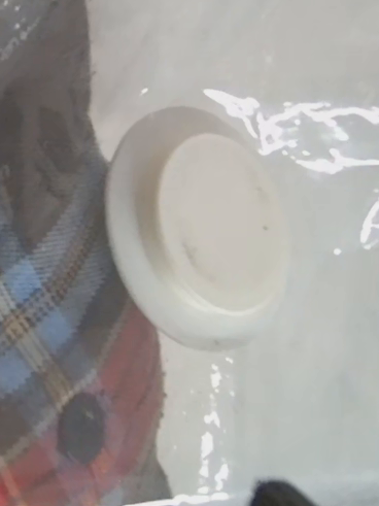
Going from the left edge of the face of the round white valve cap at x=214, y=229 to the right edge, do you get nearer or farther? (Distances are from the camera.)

farther

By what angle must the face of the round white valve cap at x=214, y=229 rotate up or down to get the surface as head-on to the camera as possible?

turn it 1 degree up

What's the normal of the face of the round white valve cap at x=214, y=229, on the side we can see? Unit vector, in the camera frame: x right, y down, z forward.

(0.78, 0.04, -0.63)

